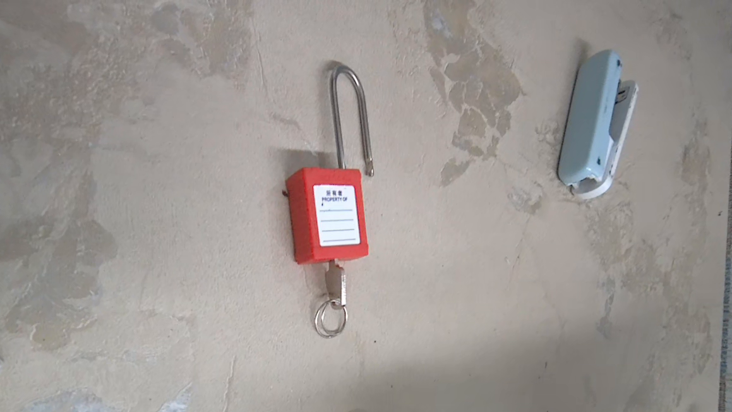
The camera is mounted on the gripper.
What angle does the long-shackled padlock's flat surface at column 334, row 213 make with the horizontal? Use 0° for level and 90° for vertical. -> 1°
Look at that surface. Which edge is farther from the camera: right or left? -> right
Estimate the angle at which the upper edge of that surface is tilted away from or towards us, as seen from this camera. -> away by 15°
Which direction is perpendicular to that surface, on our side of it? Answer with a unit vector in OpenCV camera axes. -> (0.60, -0.23, -0.77)
